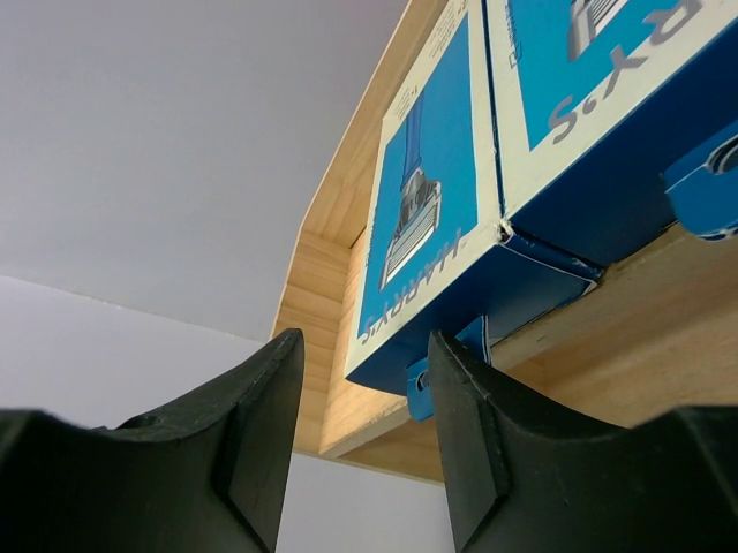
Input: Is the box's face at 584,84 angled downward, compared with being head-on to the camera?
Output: No.
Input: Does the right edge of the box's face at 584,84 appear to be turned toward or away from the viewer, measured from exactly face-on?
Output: Toward.
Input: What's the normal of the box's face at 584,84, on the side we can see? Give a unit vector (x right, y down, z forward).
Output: [-0.90, -0.33, -0.29]
